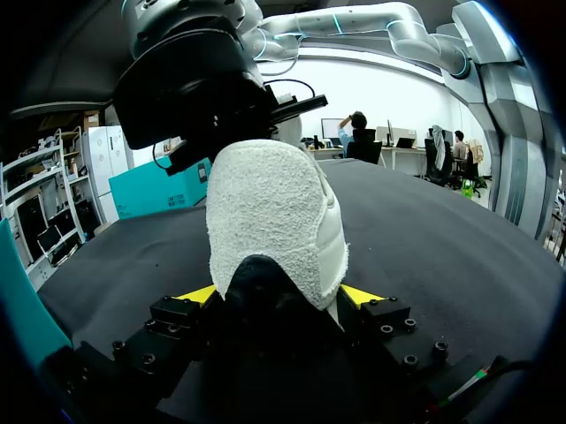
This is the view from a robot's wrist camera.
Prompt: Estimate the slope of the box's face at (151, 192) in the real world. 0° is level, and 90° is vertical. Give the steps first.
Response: Normal (right, down, forward): (0.03, 0.37, -0.93)
Up: (-0.11, -0.93, -0.36)
Result: 89 degrees

